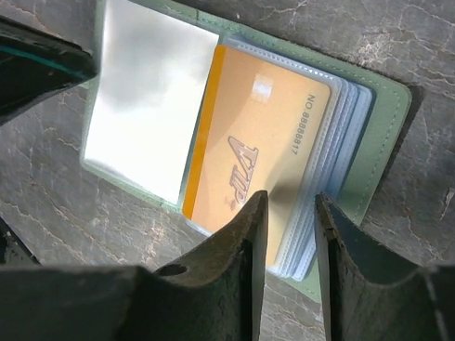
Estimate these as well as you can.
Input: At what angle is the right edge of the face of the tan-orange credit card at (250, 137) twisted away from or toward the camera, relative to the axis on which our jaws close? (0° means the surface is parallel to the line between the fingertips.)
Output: 27° toward the camera
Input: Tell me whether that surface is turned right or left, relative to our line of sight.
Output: Left
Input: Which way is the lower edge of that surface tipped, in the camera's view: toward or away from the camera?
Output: Away from the camera
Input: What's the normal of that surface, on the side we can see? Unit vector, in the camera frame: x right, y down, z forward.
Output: x=-0.60, y=0.23, z=-0.76
